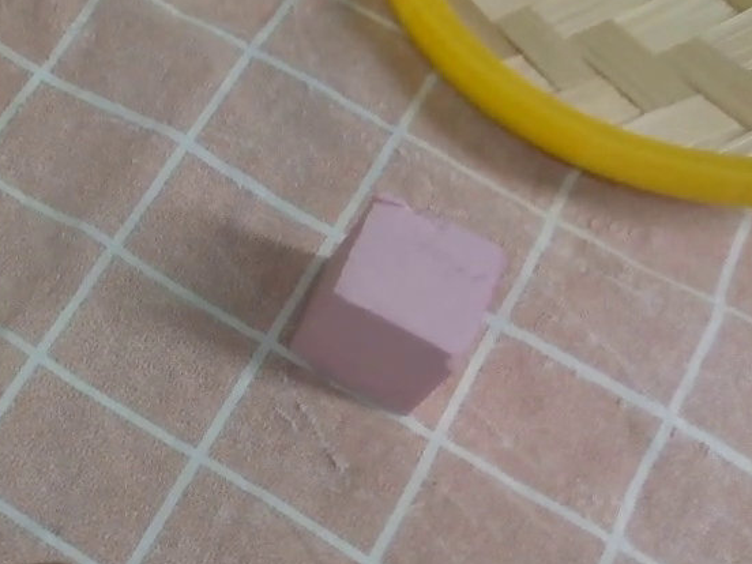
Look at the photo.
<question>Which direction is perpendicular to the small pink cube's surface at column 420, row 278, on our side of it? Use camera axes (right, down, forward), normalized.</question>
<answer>[0.37, -0.50, -0.78]</answer>
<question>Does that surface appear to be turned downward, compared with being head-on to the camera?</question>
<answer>No.</answer>
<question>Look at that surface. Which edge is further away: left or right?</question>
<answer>The right edge.</answer>
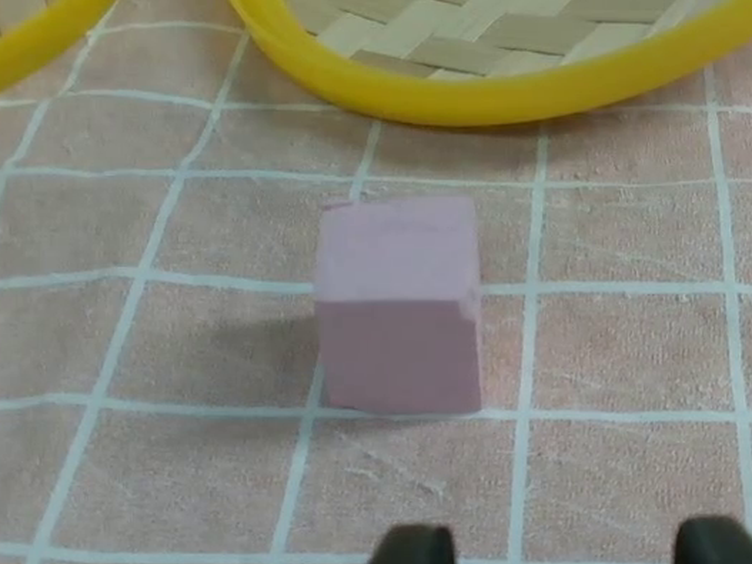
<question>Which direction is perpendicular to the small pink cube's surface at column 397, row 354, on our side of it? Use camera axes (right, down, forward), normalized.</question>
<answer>[-0.12, 0.67, -0.73]</answer>
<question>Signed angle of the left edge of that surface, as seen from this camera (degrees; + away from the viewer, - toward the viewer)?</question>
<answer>9</answer>
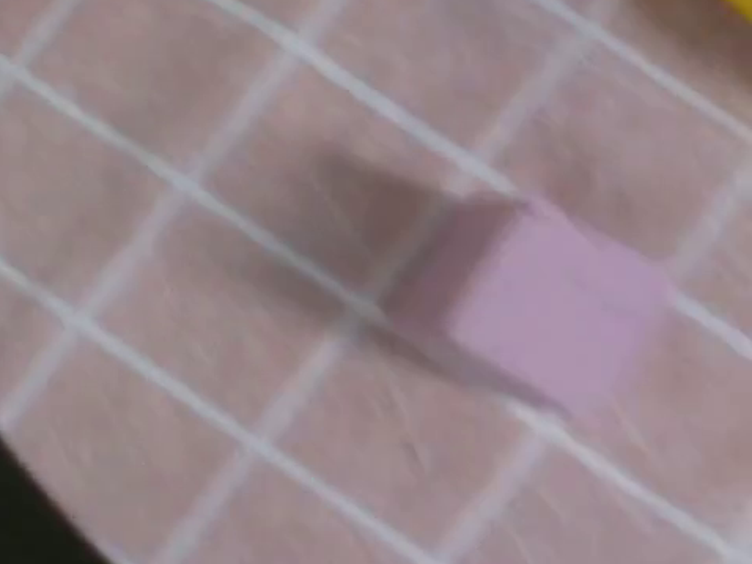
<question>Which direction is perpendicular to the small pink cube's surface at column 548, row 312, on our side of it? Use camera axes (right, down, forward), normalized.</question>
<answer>[0.30, 0.04, -0.95]</answer>
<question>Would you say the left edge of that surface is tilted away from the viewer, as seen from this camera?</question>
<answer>No.</answer>
